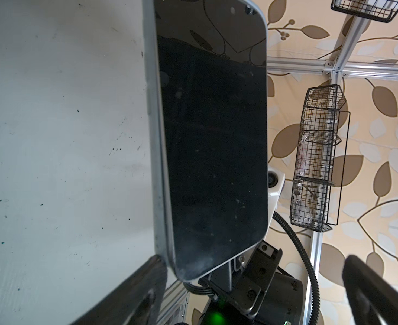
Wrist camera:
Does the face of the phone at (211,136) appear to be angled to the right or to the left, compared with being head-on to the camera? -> right
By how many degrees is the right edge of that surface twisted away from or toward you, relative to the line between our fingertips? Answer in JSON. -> {"direction": "away", "degrees": 44}
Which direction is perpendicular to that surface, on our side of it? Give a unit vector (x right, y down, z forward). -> x=0.47, y=0.08, z=-0.88
